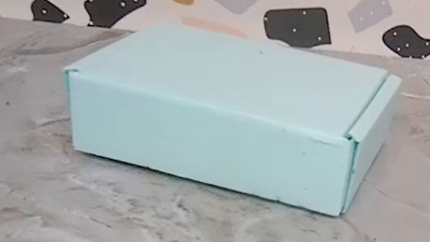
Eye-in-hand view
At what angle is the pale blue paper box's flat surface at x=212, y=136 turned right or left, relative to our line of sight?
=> Left by 26 degrees.
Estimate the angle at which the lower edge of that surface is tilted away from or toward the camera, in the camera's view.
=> Away by 19 degrees.
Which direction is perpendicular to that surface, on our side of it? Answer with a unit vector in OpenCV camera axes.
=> (-0.42, 0.28, -0.86)
